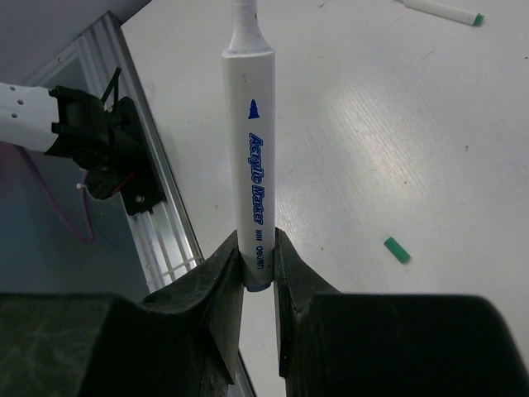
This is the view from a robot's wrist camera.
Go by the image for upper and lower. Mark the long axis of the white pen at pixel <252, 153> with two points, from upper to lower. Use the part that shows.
<244, 0> and <260, 291>
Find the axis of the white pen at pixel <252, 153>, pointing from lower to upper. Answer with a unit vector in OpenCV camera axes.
x=-0.02, y=-0.79, z=-0.61
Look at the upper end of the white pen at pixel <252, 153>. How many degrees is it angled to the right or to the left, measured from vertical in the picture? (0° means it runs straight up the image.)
left by 3°
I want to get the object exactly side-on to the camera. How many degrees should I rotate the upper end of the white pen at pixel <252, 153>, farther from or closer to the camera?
turn it farther from the camera by 36°
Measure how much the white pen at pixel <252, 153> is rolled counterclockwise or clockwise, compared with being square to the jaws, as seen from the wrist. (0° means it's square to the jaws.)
0°
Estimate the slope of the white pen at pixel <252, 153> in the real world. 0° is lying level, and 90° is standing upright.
44°
